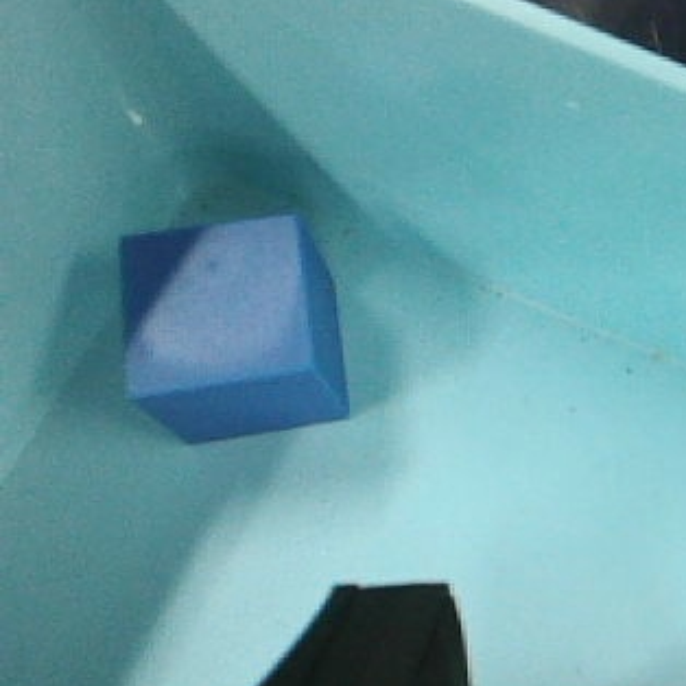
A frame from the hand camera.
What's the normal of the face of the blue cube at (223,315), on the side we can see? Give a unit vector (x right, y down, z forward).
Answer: x=-0.20, y=-0.38, z=-0.90
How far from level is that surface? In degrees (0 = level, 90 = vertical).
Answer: 2°.
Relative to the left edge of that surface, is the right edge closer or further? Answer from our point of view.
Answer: Closer.
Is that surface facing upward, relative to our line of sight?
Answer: Yes.
